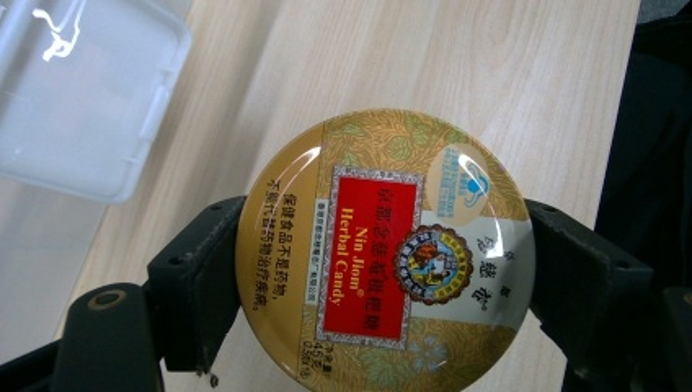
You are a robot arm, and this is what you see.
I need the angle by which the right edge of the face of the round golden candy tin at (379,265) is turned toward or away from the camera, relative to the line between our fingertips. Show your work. Normal (right, down, forward): x=-0.04, y=-0.03, z=-1.00
Line between the fingertips: x=1.00, y=0.00, z=0.00
Result: toward by 2 deg
